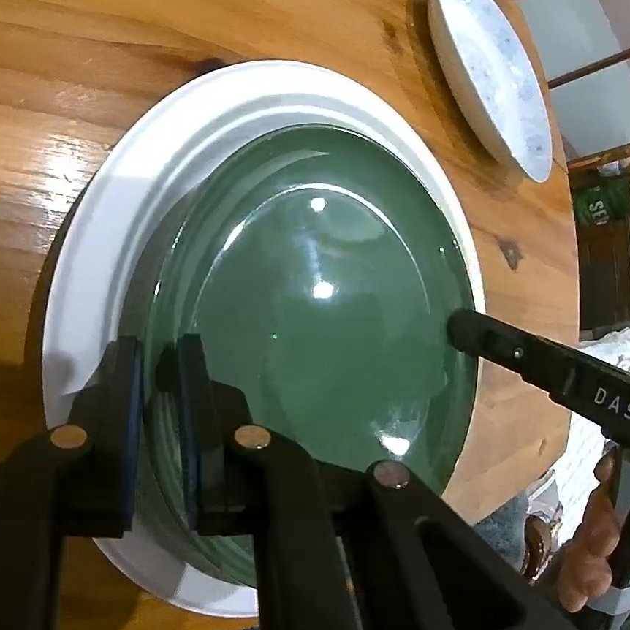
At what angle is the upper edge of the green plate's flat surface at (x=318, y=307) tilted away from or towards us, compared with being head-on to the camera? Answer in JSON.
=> {"direction": "towards", "degrees": 2}
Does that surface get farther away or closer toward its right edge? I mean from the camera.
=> Farther away.
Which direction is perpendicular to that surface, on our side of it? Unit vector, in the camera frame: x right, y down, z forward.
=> (0.69, 0.04, -0.73)
